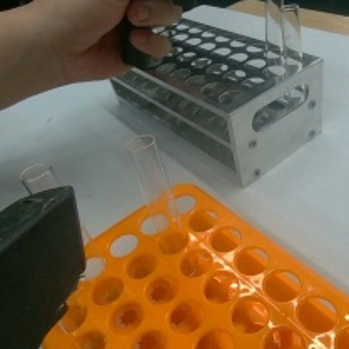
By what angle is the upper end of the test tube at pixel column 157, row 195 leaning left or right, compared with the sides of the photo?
16° left.
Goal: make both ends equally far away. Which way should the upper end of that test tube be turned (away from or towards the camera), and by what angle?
Turn it 43° away from the camera.
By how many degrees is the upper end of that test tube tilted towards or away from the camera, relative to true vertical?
2° towards.
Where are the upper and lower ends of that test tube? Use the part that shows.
column 140, row 135 and column 174, row 253
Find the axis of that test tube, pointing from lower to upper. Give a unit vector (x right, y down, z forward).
x=-0.17, y=-0.75, z=-0.63
